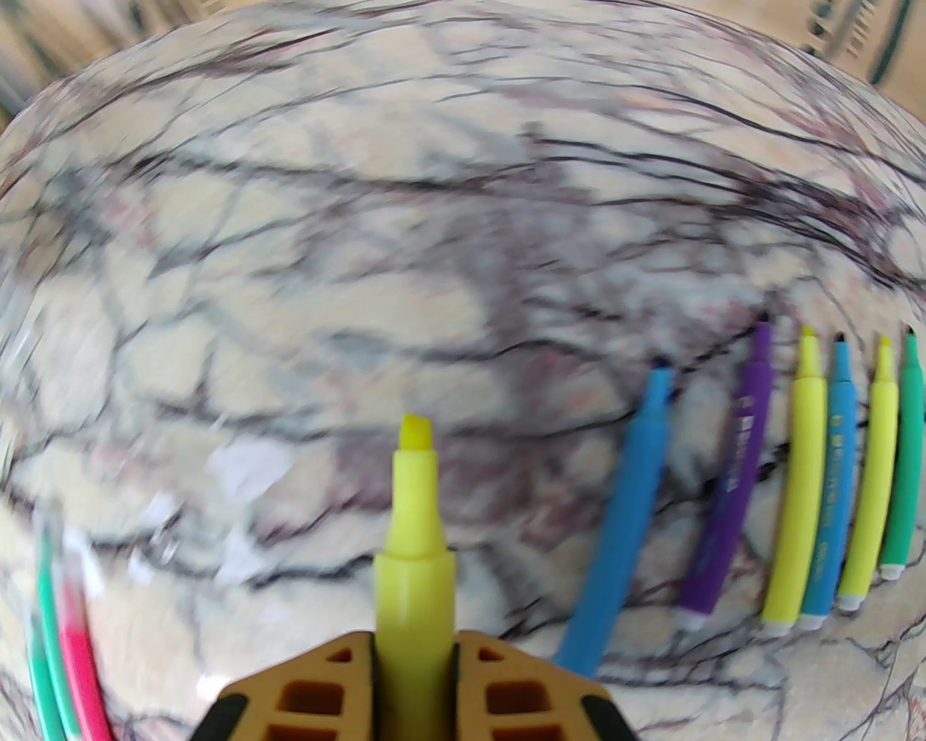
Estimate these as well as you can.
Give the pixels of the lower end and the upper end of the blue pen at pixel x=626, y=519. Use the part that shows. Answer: x=572, y=672 and x=661, y=359
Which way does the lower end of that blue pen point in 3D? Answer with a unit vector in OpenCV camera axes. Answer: (-0.30, 0.91, -0.29)
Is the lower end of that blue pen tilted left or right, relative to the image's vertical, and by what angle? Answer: Left by 16 degrees.
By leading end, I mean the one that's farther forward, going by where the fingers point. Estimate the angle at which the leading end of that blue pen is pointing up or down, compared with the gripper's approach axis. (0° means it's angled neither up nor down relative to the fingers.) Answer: Up by 47 degrees.
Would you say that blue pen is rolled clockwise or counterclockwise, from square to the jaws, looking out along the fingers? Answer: Clockwise.
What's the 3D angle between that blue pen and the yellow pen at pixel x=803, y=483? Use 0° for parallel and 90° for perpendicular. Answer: 4 degrees.
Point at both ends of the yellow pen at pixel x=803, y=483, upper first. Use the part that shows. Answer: x=806, y=326 and x=773, y=636
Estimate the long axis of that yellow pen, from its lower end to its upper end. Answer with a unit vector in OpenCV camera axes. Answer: (0.23, -0.92, 0.30)
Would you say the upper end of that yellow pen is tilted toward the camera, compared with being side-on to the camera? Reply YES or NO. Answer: NO
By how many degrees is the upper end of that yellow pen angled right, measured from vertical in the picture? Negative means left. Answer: 6
